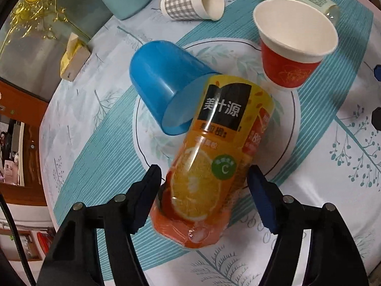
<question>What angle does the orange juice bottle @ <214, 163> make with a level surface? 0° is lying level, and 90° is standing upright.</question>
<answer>1°.</answer>
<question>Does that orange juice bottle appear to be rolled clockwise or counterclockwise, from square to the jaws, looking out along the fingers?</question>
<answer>Clockwise.</answer>
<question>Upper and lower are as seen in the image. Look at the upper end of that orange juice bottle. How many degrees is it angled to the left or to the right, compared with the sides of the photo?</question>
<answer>To the right by 21°.</answer>
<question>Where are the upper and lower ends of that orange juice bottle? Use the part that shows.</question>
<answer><243, 79> and <180, 244></answer>
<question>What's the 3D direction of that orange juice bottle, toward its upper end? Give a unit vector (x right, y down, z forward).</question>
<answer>x=0.36, y=-0.93, z=0.00</answer>
